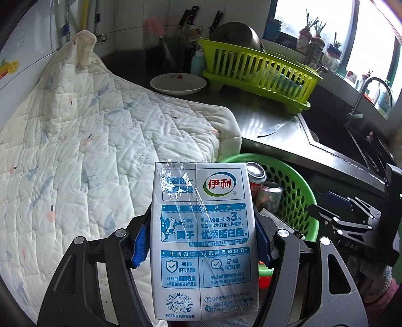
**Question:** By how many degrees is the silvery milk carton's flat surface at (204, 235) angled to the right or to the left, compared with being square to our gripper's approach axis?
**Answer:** right by 4°

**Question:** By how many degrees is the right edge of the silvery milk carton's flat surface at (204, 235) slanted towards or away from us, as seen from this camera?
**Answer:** away by 5°

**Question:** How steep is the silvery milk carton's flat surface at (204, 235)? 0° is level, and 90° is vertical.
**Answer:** 13°

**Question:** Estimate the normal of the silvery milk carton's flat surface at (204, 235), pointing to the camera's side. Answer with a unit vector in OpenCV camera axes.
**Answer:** [0.06, -0.47, -0.88]

